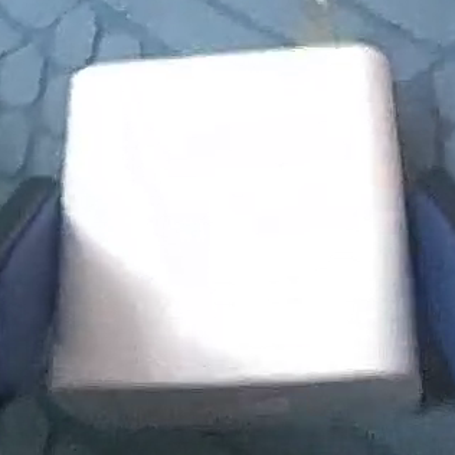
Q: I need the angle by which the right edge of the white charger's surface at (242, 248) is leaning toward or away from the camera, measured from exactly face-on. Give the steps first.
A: Normal (right, down, forward): [-0.14, -0.37, -0.92]
Result: 8° toward the camera.
